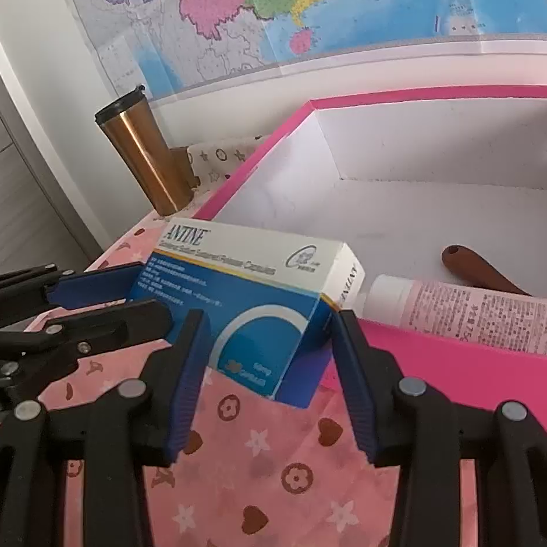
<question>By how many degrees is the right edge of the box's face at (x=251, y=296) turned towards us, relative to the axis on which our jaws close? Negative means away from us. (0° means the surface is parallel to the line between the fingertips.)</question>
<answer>32</answer>
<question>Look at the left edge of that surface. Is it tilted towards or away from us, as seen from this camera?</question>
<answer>Away.</answer>
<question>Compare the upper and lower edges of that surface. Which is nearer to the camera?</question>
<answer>Lower.</answer>
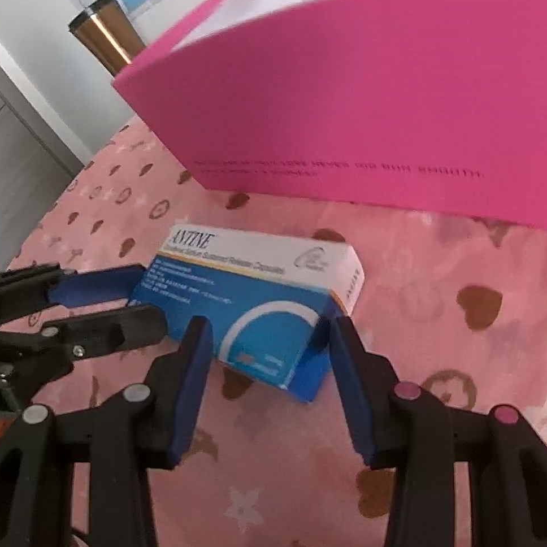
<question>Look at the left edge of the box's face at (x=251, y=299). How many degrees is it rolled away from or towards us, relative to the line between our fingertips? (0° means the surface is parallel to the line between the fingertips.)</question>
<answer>Away by 26 degrees.</answer>
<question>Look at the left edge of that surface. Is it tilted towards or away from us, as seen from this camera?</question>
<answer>Away.</answer>
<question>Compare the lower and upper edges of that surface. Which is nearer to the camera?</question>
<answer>Lower.</answer>
